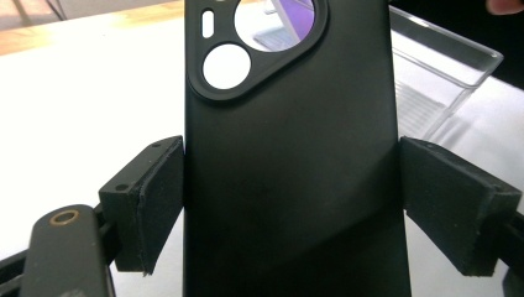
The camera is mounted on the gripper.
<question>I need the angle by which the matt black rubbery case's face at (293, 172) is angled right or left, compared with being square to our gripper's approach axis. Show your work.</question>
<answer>Normal (right, down, forward): (-0.04, -0.07, -1.00)
Fingers: (0.00, -0.30, 0.95)
Result: left by 2°</answer>
